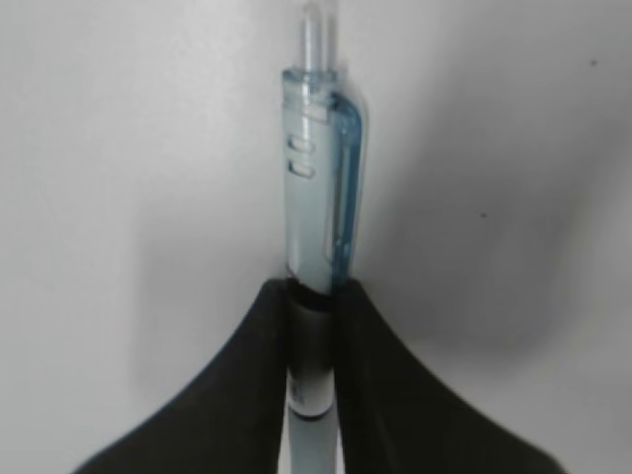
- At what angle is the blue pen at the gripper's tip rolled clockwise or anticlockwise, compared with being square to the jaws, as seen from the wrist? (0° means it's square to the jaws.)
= 0°.
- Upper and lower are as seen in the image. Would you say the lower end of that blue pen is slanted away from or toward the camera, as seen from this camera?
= Away from the camera.
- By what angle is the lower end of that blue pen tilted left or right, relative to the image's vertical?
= Left by 1°.
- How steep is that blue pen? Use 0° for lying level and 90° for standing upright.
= 4°.
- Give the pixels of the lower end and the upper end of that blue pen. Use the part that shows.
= 314,418 and 321,0
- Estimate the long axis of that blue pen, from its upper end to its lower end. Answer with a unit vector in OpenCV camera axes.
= [-0.01, 0.90, 0.43]
